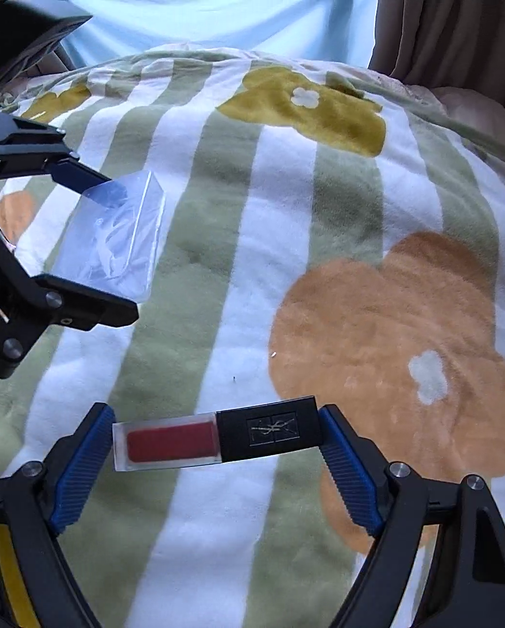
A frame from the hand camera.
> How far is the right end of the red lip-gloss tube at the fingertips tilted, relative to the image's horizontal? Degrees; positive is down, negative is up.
-10
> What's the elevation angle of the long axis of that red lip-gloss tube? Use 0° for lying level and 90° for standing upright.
0°.
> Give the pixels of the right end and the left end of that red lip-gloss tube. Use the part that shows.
(318, 416) and (112, 451)
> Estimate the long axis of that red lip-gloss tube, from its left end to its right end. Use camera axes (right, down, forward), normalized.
(0.98, -0.21, 0.07)
